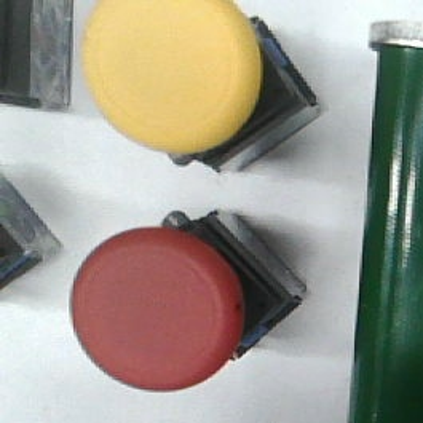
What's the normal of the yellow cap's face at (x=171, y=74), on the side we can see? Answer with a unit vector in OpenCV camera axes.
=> [-0.29, 0.05, -0.96]
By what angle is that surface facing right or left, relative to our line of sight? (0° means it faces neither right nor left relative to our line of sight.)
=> Left by 19°
